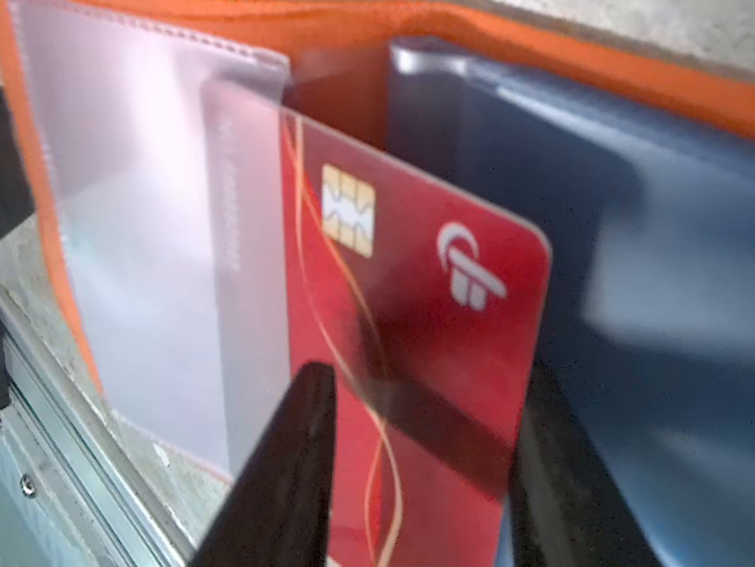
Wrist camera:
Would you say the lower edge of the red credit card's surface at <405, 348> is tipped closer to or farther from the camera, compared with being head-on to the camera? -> farther from the camera
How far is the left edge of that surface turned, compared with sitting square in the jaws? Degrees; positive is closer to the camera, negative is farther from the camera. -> -32
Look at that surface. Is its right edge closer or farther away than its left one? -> closer
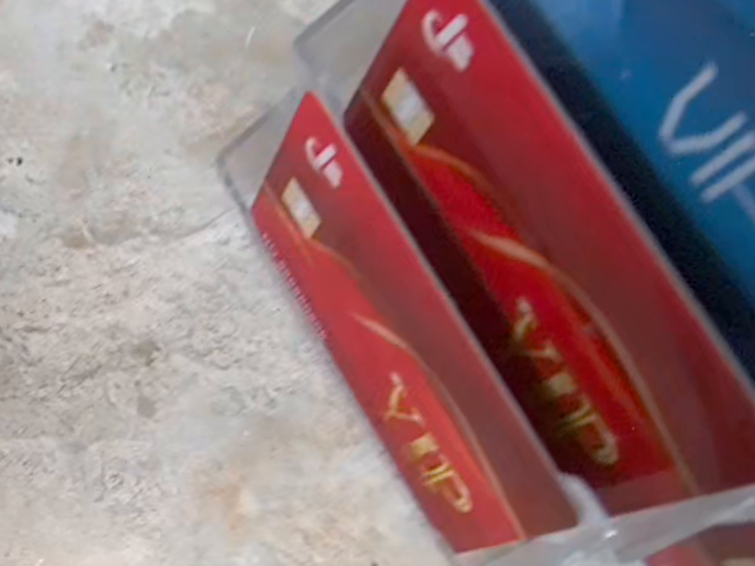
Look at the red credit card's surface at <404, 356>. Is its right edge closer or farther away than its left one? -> closer
